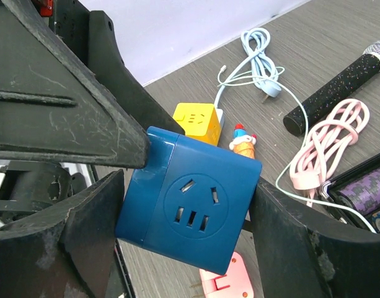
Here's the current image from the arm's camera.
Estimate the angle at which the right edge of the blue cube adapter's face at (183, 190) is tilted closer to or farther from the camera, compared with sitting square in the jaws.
closer to the camera by 2°

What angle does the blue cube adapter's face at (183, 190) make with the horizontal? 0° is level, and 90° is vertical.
36°

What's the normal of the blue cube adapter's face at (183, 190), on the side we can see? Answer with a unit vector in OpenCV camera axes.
(-0.03, -0.02, -1.00)

